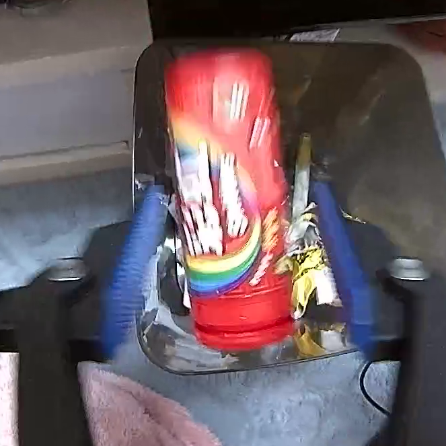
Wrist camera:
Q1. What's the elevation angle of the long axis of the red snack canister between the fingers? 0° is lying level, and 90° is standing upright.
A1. 23°

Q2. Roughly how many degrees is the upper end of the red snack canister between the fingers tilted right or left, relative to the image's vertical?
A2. 4° left

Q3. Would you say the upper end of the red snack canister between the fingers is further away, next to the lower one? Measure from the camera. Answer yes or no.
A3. no

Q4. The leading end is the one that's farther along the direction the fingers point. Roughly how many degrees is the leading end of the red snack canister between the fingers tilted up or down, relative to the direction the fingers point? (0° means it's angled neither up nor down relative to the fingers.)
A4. 69° up

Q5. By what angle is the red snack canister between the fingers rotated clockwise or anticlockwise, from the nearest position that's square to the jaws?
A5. 4° anticlockwise

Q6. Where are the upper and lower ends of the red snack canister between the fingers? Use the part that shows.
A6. (x=221, y=49) and (x=242, y=349)

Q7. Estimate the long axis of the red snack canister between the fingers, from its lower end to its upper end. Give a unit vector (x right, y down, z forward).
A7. (-0.07, -0.97, -0.23)

